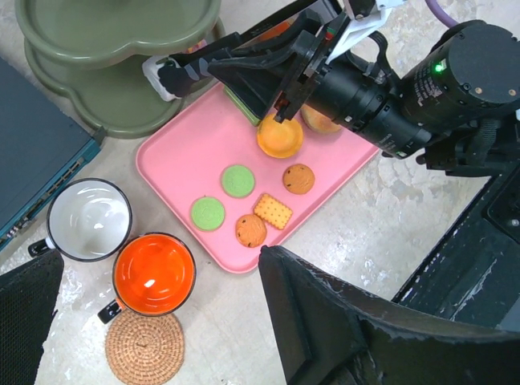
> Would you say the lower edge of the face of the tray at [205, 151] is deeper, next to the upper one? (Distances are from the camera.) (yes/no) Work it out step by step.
Normal (right, down, forward): (0.25, -0.18, -0.95)
Result: no
